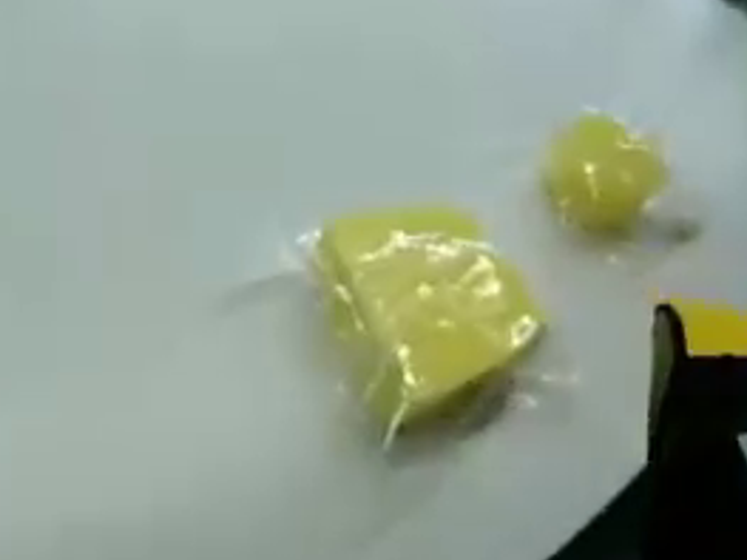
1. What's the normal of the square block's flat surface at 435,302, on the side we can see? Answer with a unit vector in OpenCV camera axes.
(0.31, -0.53, -0.79)
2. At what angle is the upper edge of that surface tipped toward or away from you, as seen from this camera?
Away from me by 33°
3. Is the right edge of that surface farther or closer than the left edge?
Farther
